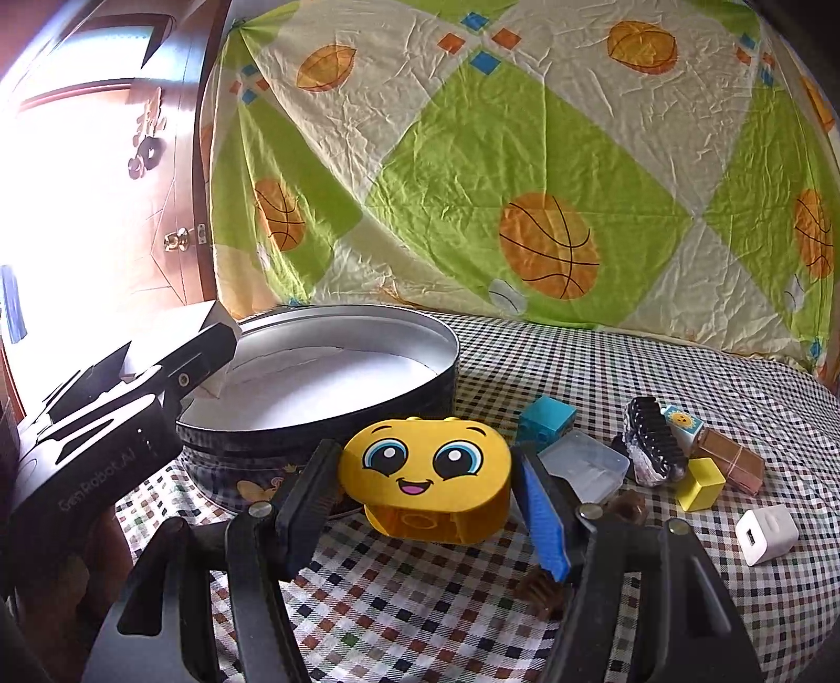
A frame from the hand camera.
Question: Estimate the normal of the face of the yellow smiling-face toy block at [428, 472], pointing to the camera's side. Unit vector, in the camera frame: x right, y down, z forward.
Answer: x=-0.17, y=-0.81, z=-0.55

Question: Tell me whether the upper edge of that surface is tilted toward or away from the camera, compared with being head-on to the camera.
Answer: Away from the camera.

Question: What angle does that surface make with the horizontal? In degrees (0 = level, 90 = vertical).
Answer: 16°.

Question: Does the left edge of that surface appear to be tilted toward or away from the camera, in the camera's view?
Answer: Away from the camera.

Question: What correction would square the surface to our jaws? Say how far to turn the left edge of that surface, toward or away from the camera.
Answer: Turn it 10° toward the camera.

